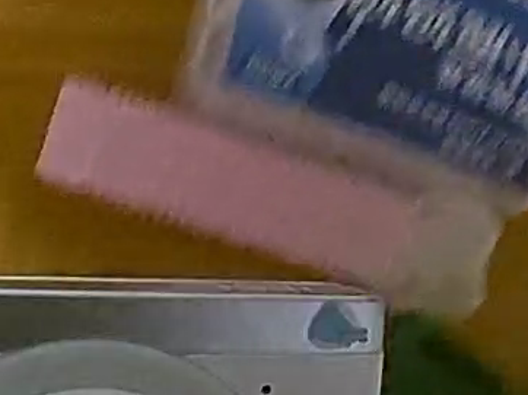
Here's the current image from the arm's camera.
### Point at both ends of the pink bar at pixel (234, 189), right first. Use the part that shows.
(418, 255) and (48, 127)

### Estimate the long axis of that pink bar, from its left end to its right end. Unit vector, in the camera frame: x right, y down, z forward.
(0.92, 0.31, 0.22)

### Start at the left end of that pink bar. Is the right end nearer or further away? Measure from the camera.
further away

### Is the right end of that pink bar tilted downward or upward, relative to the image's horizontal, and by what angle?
19 degrees down

